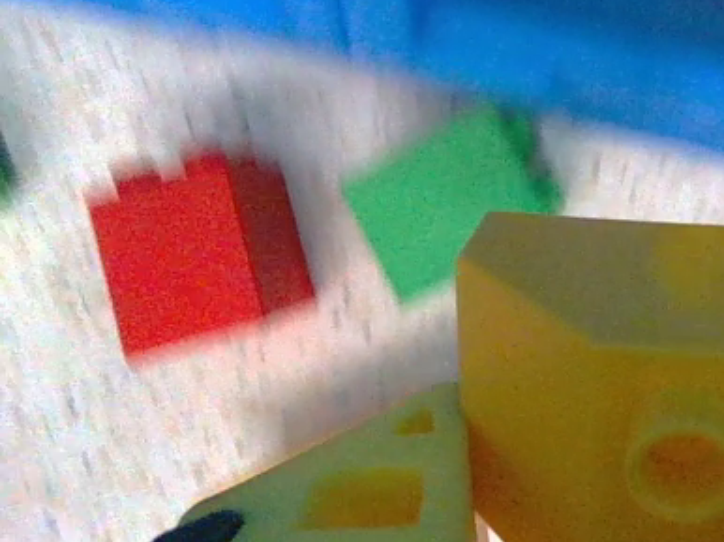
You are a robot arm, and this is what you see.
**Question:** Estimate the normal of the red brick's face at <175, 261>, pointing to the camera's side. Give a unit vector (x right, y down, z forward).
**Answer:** x=-0.30, y=0.10, z=-0.95

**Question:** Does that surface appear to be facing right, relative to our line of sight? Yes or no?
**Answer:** No.

